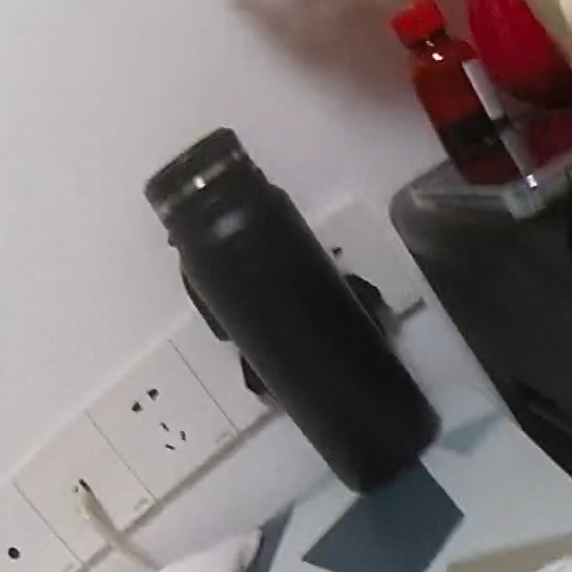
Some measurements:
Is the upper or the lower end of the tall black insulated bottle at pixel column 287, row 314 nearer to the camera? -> the upper end
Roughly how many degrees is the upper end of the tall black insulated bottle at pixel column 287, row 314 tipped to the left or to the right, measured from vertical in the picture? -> 36 degrees to the left
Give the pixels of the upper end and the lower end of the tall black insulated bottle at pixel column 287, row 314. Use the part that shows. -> column 178, row 156 and column 404, row 469
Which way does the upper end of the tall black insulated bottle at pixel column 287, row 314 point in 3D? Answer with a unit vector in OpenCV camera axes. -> [-0.59, -0.80, -0.11]
